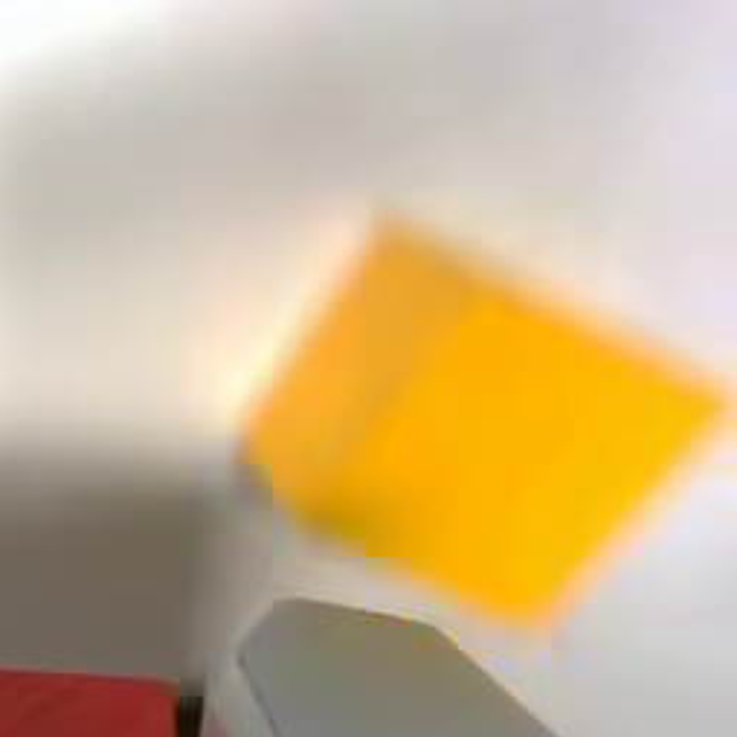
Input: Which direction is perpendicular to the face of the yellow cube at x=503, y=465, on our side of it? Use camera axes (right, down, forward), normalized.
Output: x=0.29, y=0.22, z=-0.93
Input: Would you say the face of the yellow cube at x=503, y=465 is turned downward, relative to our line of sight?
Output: Yes.
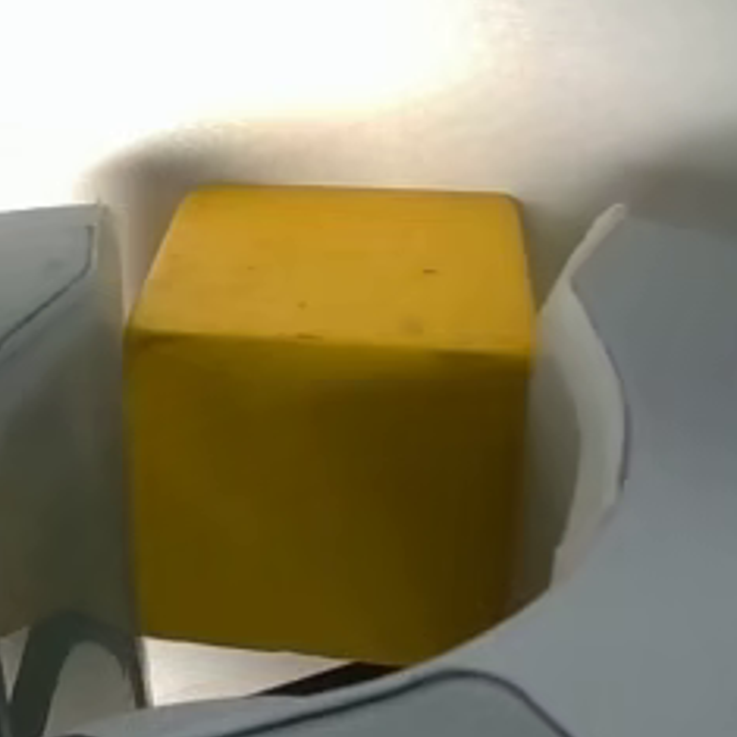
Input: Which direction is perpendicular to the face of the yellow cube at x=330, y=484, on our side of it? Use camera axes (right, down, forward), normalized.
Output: x=-0.07, y=0.33, z=-0.94
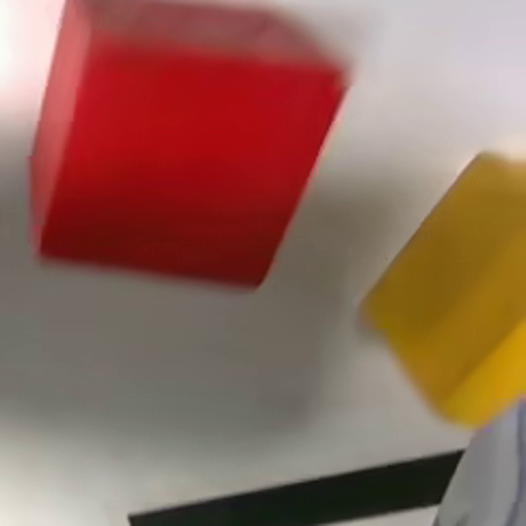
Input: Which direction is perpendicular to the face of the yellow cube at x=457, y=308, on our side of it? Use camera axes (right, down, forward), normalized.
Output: x=-0.82, y=-0.30, z=-0.48
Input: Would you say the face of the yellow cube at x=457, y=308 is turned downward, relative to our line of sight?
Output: No.
